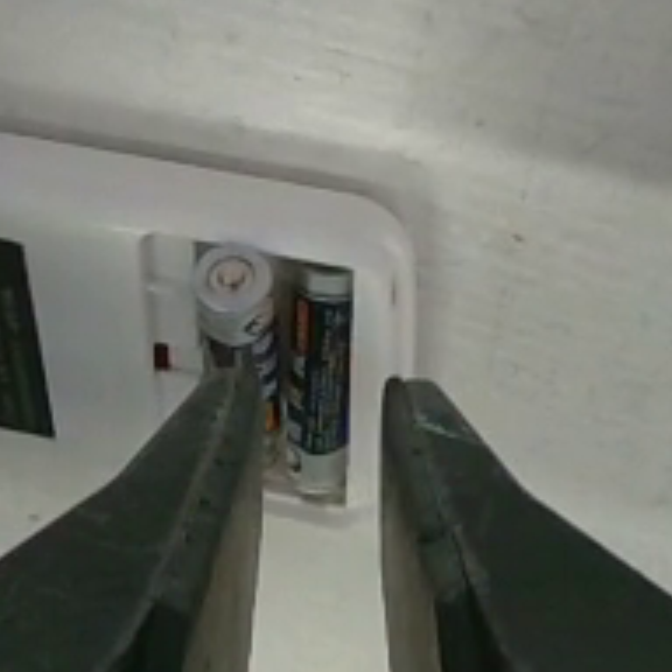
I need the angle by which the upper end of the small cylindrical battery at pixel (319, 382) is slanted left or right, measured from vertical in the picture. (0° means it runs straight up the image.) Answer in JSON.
{"direction": "right", "degrees": 2}
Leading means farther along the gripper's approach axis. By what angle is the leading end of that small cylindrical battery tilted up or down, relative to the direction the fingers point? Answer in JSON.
{"direction": "up", "degrees": 74}
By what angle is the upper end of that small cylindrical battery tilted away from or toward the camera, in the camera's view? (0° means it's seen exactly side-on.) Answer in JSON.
{"direction": "toward", "degrees": 40}
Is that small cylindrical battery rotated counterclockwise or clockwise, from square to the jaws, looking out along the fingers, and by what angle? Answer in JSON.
{"direction": "clockwise", "degrees": 2}
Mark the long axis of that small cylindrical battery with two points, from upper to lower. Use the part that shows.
(323, 268) and (315, 498)
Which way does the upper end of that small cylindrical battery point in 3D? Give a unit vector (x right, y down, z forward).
(0.03, -0.78, -0.62)
